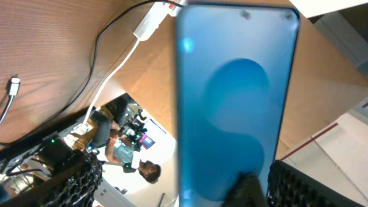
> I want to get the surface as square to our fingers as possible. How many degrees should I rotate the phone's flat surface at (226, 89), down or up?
Turn it 7° down.
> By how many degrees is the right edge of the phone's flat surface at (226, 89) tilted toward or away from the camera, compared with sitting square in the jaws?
15° away from the camera.
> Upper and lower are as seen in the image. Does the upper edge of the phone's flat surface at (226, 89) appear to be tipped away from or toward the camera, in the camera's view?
Toward the camera.
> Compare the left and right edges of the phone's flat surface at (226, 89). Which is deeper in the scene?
The right edge.
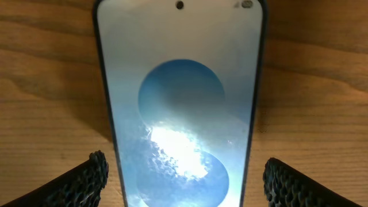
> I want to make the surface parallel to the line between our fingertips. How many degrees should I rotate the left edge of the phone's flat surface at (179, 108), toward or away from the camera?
Turn it 2° away from the camera.
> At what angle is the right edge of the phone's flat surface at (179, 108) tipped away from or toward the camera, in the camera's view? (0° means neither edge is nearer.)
0°.
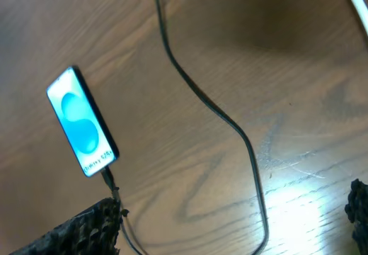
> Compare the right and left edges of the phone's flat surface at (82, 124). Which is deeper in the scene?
The left edge.
